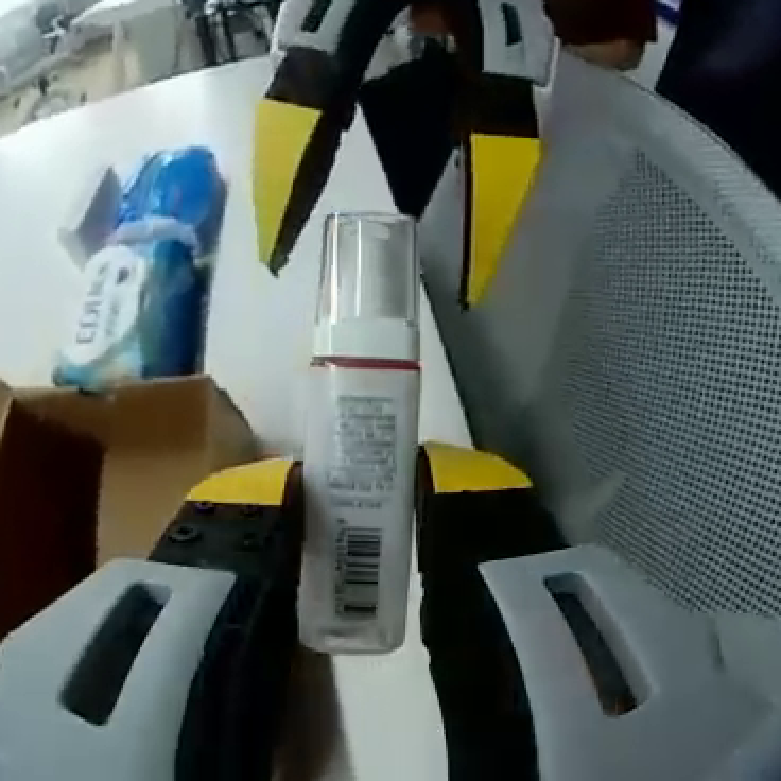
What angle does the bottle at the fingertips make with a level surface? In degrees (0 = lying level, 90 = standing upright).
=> 23°.
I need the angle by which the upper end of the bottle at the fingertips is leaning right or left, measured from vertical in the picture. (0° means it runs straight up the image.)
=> Right by 2°.
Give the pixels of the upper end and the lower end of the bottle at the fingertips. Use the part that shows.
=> column 365, row 214 and column 353, row 653
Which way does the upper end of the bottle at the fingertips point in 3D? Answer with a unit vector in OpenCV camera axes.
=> [0.01, -1.00, 0.06]
